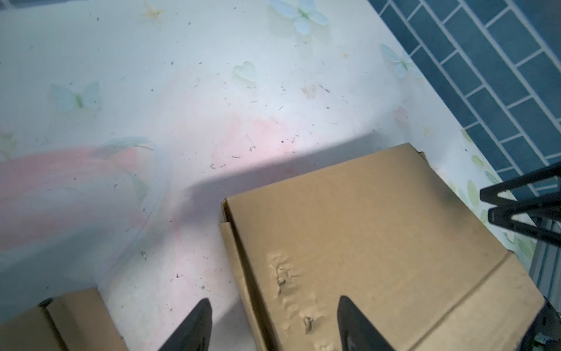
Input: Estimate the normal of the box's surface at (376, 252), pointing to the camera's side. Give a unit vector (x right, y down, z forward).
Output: x=0.24, y=-0.56, z=-0.79
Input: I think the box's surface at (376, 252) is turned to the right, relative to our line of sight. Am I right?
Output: yep
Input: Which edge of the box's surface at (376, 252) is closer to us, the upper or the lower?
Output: the lower edge
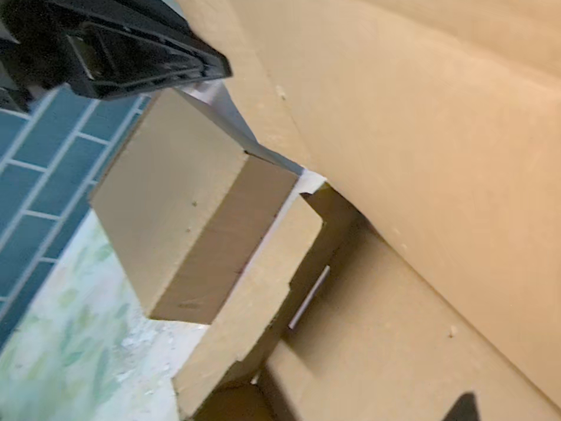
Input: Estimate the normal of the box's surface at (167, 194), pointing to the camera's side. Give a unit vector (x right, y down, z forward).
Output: x=-0.83, y=-0.31, z=-0.47
